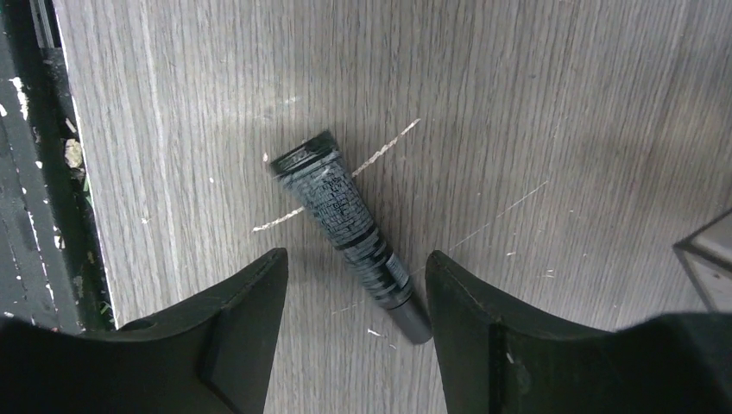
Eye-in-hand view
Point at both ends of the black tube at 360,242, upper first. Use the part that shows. 297,145 and 424,342
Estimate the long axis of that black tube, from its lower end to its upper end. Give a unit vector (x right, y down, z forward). x=-0.49, y=-0.80, z=-0.36
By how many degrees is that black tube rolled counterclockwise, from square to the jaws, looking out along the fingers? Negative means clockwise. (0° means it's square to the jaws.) 32
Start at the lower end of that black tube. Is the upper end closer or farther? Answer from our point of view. closer
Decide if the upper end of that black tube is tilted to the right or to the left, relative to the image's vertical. left
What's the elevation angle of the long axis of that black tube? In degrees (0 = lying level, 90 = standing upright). 3°
